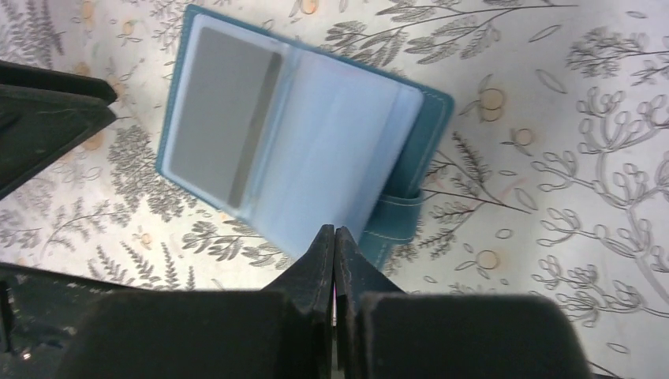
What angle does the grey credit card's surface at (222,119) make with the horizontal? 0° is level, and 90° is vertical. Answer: 1°
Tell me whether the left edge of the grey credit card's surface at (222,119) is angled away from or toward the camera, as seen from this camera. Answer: Away from the camera
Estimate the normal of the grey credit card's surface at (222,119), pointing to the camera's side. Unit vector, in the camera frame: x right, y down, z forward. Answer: [-0.42, 0.13, -0.90]
